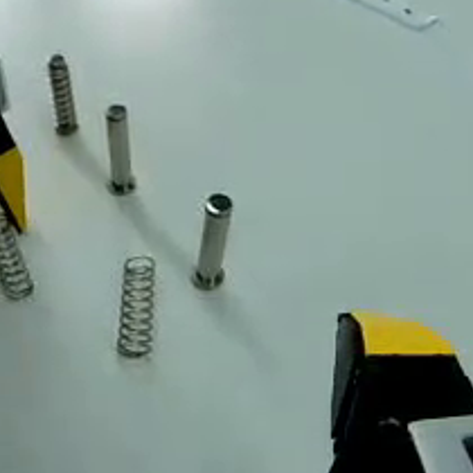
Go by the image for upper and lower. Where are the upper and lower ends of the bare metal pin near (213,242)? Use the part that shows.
(220,194) and (205,290)
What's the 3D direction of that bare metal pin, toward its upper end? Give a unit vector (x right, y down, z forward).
x=0.12, y=-0.63, z=-0.77
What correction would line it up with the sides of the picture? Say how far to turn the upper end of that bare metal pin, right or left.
Turn it left by 9°
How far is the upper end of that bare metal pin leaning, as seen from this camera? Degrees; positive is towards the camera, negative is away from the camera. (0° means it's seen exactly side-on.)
52
